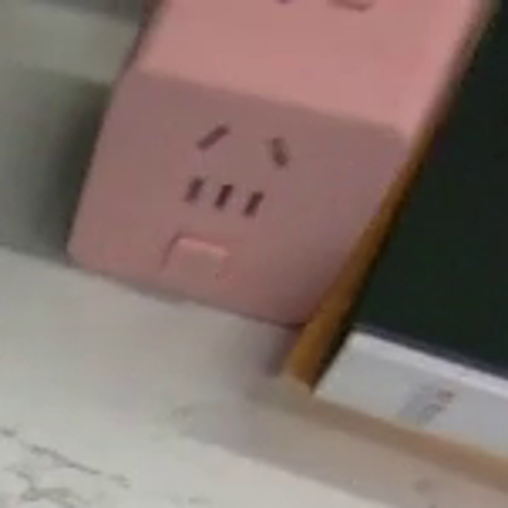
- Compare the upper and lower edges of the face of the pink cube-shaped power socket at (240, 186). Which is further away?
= The lower edge
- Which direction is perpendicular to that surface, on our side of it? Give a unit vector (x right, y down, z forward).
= x=-0.23, y=0.67, z=-0.71
